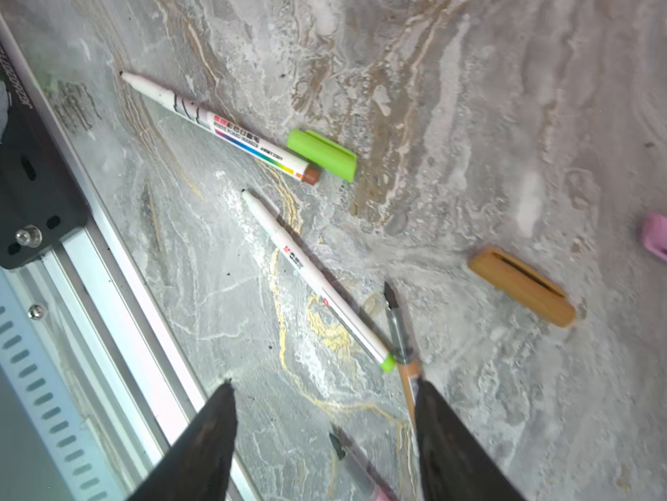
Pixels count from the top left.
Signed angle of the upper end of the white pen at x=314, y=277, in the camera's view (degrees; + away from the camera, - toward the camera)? -5
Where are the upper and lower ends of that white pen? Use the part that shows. x=241, y=191 and x=392, y=369
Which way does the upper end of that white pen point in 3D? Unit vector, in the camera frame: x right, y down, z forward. (-0.67, -0.74, -0.07)
